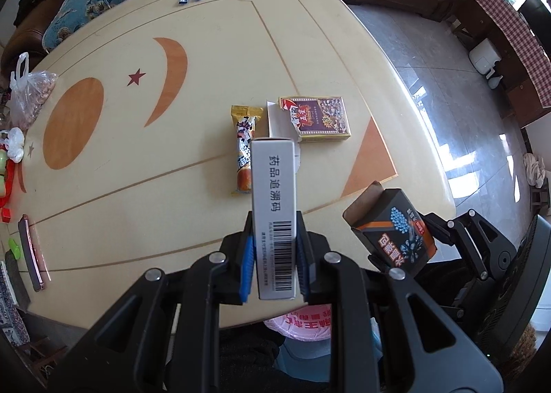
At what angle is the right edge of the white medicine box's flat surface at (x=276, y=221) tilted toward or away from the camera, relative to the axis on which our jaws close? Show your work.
Normal (right, down, forward): x=0.04, y=0.20, z=-0.98
Line between the fingertips: x=1.00, y=0.00, z=0.01
Result: 2° away from the camera
